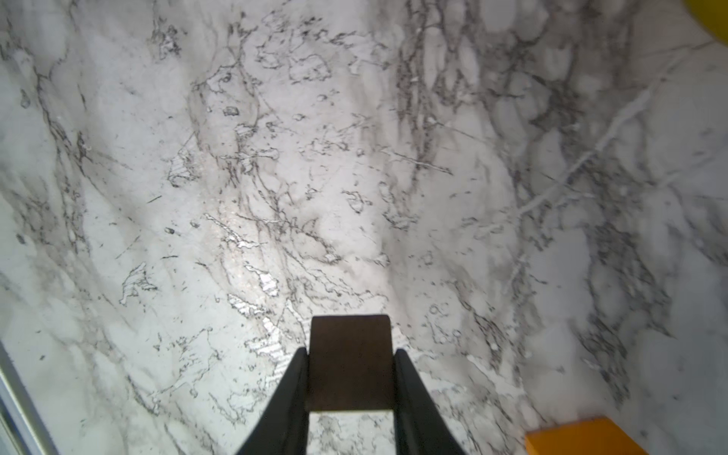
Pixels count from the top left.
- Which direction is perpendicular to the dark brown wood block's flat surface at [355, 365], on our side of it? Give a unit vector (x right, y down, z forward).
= [0.00, -0.52, -0.86]
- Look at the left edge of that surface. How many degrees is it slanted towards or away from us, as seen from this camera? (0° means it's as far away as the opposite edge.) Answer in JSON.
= {"direction": "away", "degrees": 1}
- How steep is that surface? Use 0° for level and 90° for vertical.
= 40°
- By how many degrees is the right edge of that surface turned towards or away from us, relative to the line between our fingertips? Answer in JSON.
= {"direction": "towards", "degrees": 2}
